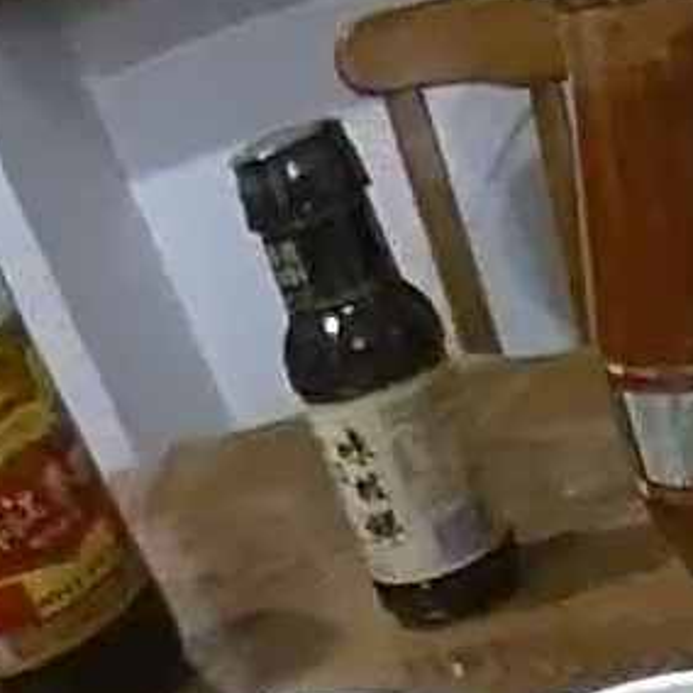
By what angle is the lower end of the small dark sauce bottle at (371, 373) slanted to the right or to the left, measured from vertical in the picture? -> 19 degrees to the right.
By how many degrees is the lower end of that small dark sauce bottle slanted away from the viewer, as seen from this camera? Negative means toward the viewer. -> 11
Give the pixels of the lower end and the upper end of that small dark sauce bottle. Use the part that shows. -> (458, 618) and (287, 131)
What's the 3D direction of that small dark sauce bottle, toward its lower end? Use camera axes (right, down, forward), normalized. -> [0.33, 0.93, 0.17]
